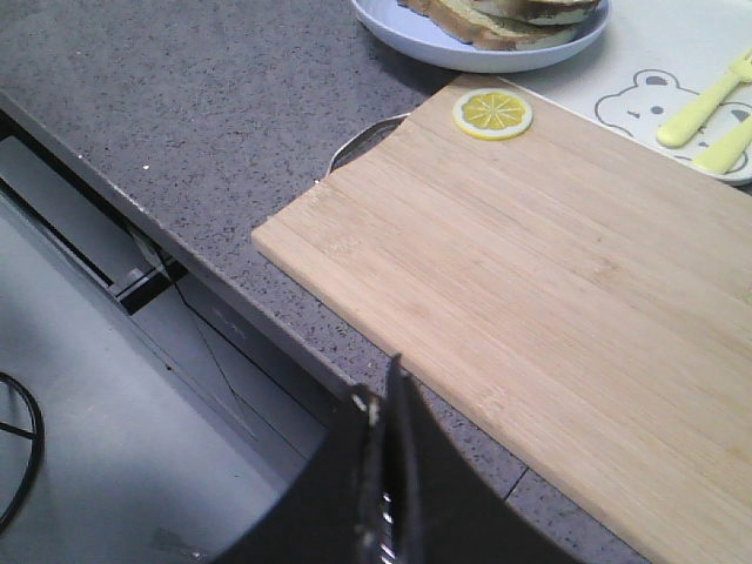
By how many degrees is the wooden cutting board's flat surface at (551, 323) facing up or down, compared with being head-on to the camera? 33° up
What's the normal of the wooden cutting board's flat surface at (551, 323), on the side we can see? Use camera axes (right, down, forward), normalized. x=-0.03, y=-0.59, z=-0.81
